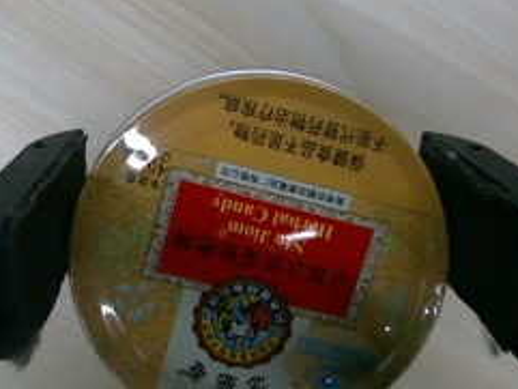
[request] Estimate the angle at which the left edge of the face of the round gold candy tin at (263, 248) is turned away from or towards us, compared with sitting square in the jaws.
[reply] 1 degree towards
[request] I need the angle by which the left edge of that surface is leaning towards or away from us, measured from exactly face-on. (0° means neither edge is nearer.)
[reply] 8 degrees towards
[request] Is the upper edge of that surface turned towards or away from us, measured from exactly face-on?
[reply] towards
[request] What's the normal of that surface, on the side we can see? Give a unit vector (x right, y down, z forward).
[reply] (0.12, 0.21, -0.97)
